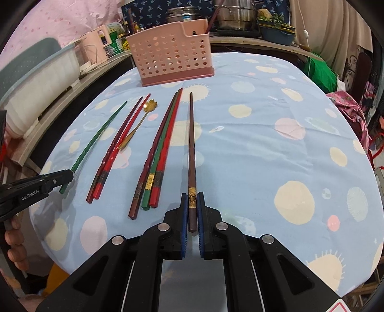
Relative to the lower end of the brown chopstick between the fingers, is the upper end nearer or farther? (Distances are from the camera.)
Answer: farther
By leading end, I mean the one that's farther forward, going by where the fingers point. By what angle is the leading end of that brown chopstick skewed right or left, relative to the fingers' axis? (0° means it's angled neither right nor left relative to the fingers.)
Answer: 1 degree left
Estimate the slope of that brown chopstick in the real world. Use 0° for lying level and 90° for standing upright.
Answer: 5 degrees
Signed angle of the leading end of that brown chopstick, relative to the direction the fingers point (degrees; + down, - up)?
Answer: -34
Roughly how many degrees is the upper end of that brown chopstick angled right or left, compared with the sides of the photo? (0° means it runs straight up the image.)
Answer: 1 degree left
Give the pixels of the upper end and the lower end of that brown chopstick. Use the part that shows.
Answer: [191, 92] and [193, 234]
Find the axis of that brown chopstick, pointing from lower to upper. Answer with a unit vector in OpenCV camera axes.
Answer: x=-0.01, y=-0.73, z=0.69
